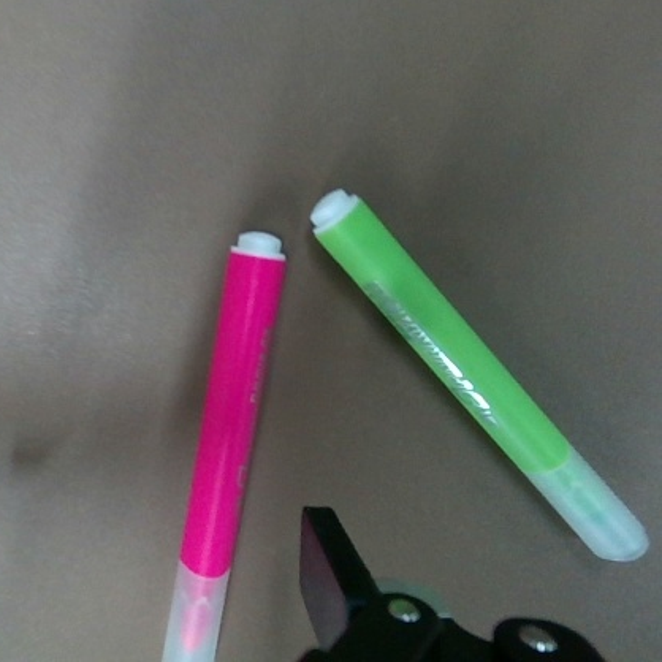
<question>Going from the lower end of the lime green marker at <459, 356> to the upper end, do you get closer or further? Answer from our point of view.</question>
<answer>Closer.</answer>
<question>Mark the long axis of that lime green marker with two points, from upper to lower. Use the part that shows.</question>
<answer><322, 198> and <635, 558></answer>
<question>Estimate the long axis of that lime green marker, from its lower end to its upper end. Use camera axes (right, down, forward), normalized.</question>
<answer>[-0.62, -0.73, -0.29]</answer>
